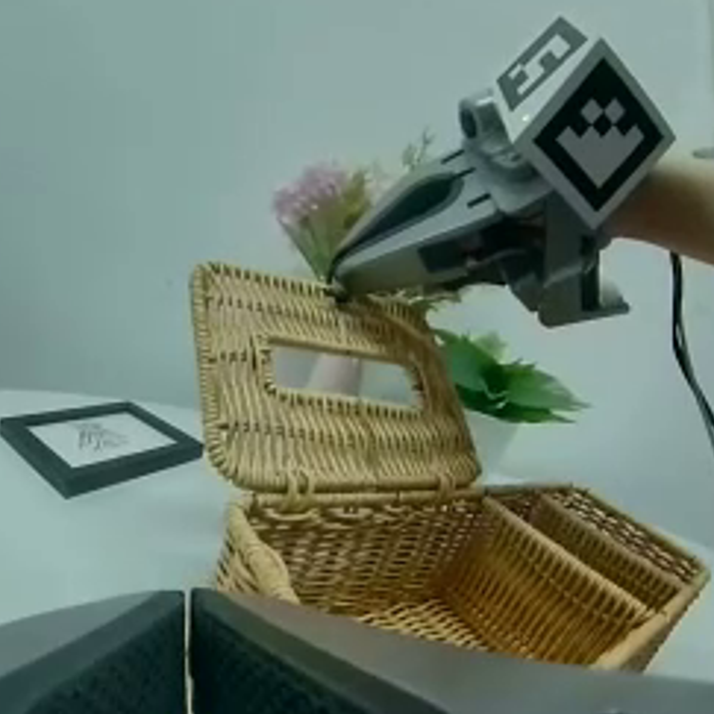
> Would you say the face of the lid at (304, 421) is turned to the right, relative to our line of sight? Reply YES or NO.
YES
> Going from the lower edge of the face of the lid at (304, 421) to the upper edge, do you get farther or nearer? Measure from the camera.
Farther
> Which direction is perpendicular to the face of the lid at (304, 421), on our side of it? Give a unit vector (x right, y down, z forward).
(0.59, -0.49, -0.65)
